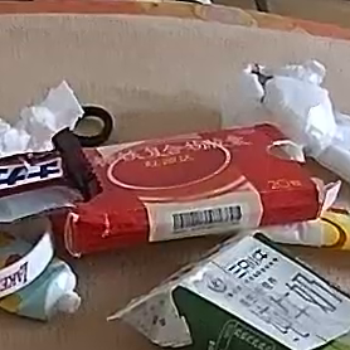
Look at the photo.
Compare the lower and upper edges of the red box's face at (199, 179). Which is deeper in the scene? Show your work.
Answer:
Normal (right, down, forward): (0.05, -0.89, -0.45)
Result: The upper edge
